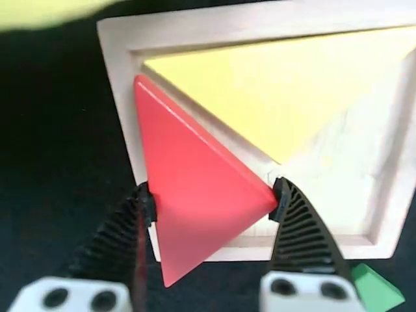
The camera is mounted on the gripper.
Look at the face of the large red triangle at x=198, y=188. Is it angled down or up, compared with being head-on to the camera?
Down.
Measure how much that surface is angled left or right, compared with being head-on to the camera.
12 degrees left.
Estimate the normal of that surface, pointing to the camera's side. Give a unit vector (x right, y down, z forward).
(-0.15, 0.44, -0.89)
